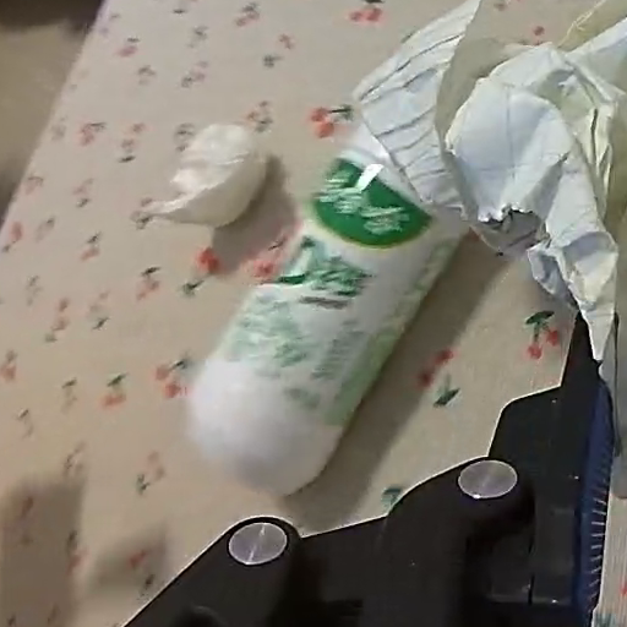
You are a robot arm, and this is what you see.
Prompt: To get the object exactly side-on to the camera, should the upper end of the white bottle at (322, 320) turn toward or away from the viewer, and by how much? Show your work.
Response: Ends: upper (420, 168); lower (232, 476)
Axis, lower to upper (right, down, forward): [0.54, -0.83, -0.10]
Result: turn it 6 deg away from the viewer

